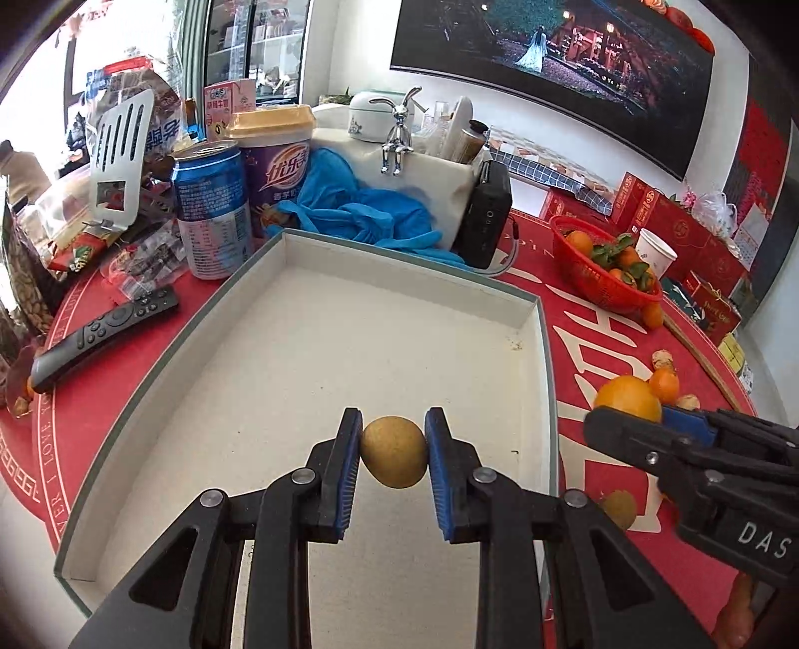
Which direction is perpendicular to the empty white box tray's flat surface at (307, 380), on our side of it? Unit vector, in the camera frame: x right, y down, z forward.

(0.17, -0.70, -0.70)

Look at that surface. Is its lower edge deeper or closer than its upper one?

closer

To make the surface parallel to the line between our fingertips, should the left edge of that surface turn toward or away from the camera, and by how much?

turn it 8° away from the camera

